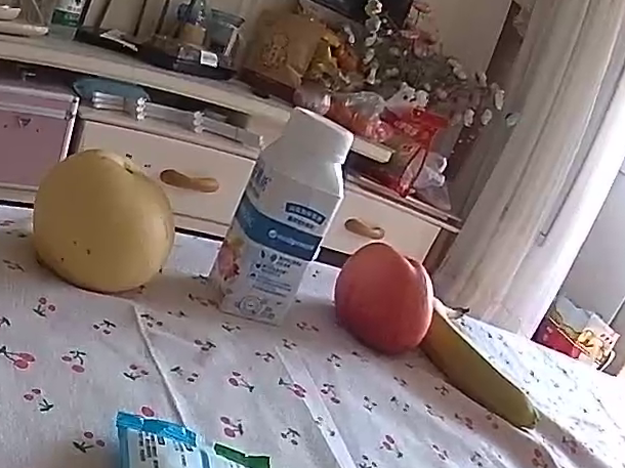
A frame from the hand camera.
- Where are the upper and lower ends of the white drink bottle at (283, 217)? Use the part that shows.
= (321, 116) and (241, 318)
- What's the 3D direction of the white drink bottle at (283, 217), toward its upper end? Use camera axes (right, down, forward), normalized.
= (0.40, -0.90, -0.19)
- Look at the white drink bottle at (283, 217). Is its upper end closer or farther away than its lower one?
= Closer.
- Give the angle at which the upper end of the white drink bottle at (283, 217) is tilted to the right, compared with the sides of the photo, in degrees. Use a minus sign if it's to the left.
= 21
